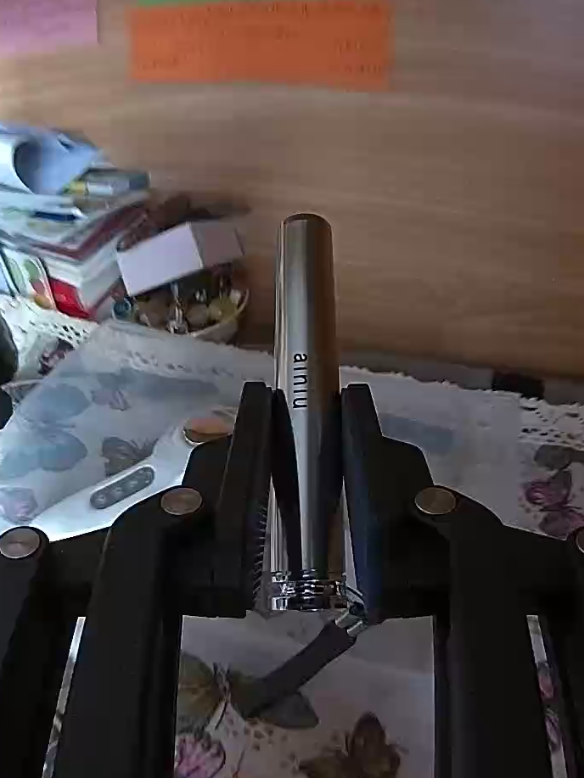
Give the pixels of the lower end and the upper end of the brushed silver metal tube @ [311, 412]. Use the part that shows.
[320, 609] and [301, 213]
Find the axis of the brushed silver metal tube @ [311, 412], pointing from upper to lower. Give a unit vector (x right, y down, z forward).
[0.03, 0.92, -0.38]
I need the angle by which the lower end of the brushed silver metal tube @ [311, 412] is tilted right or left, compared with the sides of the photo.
3 degrees right
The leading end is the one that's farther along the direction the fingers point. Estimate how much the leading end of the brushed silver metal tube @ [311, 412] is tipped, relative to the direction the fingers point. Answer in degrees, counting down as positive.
-40
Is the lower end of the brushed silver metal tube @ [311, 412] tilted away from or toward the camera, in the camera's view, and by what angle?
23 degrees toward
